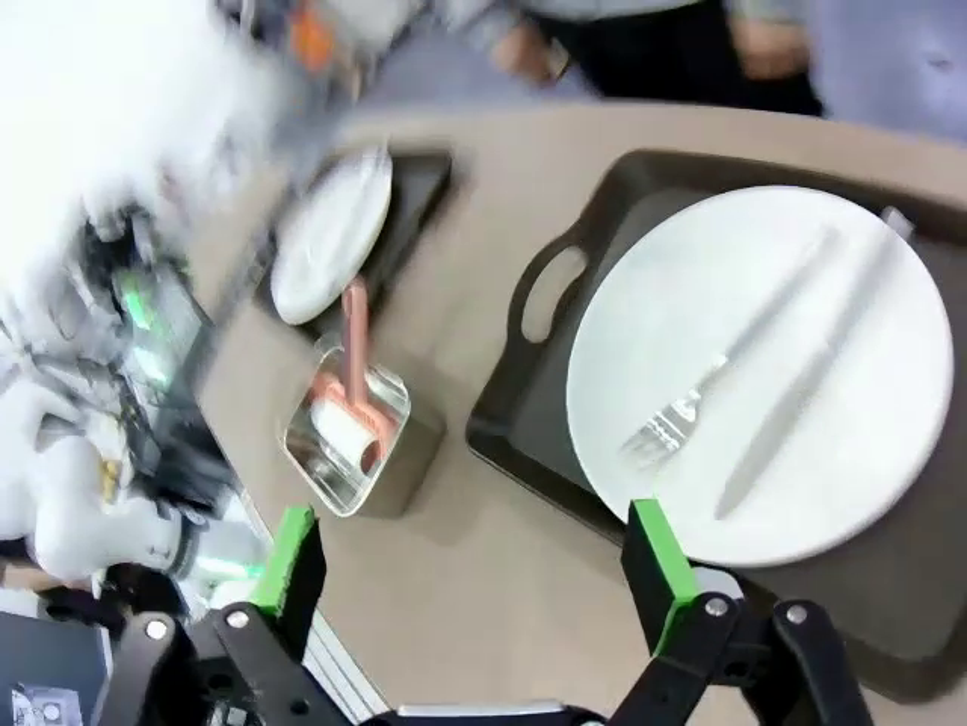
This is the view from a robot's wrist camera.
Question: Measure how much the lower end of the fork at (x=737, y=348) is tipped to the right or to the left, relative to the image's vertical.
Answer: Left by 39 degrees

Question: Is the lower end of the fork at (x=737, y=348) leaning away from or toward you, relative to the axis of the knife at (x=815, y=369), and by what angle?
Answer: 0 degrees

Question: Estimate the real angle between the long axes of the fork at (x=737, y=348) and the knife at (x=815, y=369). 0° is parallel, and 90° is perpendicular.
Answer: 6 degrees

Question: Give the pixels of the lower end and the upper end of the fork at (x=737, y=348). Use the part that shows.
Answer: (x=636, y=463) and (x=830, y=227)

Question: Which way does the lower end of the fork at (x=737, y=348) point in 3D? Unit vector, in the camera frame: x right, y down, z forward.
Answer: x=-0.64, y=0.75, z=0.15

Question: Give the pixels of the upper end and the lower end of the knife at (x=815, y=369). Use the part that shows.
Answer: (x=901, y=213) and (x=713, y=514)

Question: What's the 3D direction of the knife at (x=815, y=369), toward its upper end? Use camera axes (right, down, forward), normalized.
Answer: x=0.57, y=-0.81, z=-0.12

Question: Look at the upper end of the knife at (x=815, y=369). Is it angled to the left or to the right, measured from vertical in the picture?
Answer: Right

